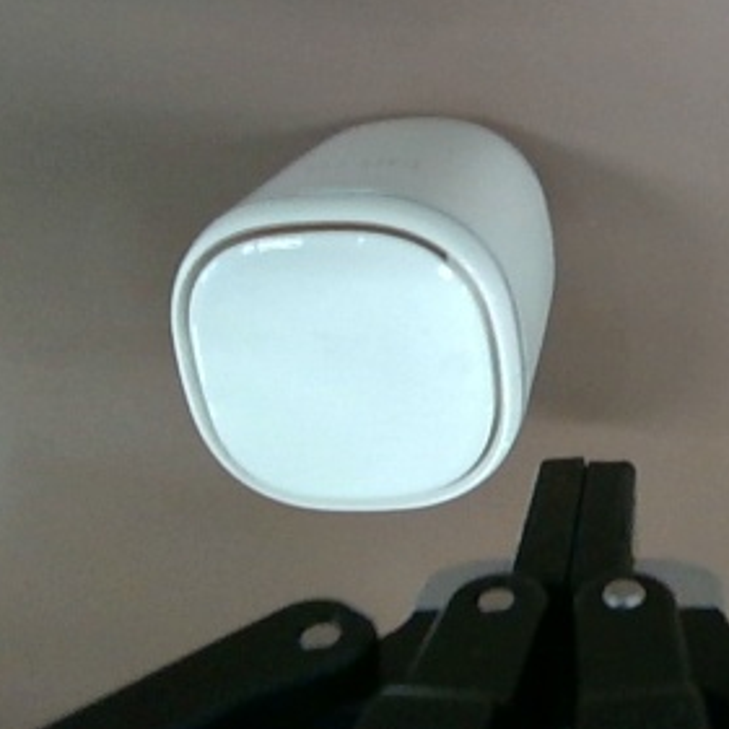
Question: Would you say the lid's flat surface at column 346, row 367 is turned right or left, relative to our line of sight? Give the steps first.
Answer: Normal (right, down, forward): (-0.26, 0.56, -0.79)
Result: left

